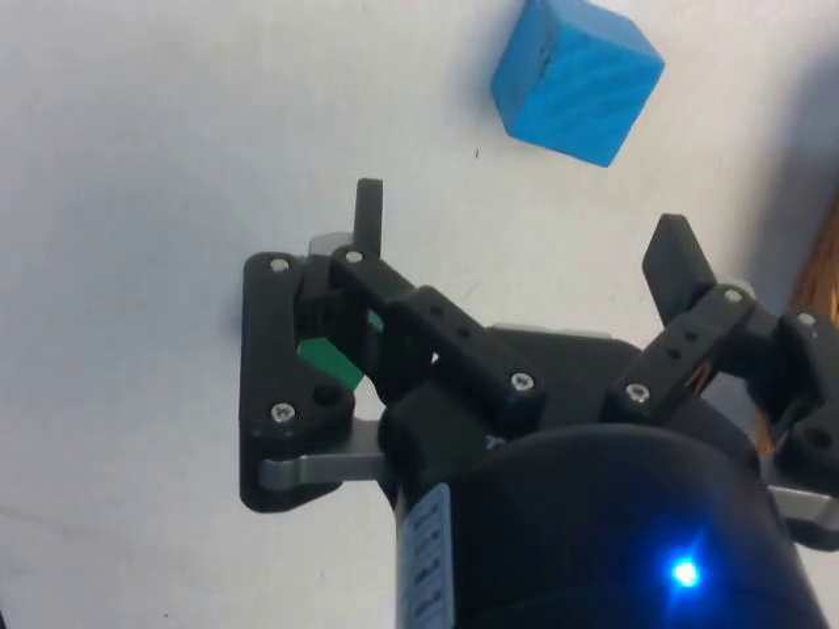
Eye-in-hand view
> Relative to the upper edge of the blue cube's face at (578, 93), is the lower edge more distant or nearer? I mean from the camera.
more distant
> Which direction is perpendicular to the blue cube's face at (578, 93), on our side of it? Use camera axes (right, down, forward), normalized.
(0.06, 0.62, -0.78)
